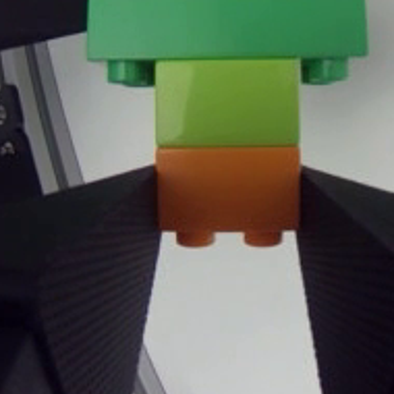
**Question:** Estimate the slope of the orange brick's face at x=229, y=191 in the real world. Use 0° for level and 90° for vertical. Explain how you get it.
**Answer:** Normal (right, down, forward): [-0.11, 0.27, -0.96]
Up: [-0.61, 0.09, -0.79]
Result: 32°

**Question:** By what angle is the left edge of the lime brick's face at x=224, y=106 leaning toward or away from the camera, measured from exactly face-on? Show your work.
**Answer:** Normal (right, down, forward): [-0.10, 0.19, -0.98]
Result: Away by 3°

